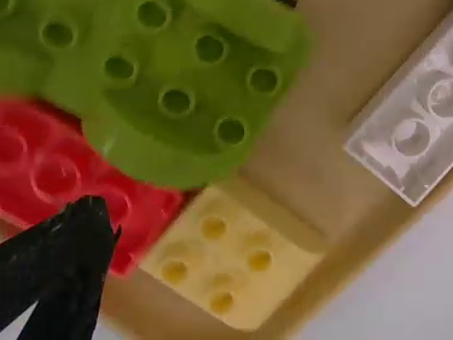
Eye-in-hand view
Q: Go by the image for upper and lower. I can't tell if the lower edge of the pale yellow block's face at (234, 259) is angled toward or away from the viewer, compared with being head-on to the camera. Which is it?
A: away from the viewer
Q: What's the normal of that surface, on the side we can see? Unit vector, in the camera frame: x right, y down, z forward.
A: x=-0.07, y=0.40, z=-0.91
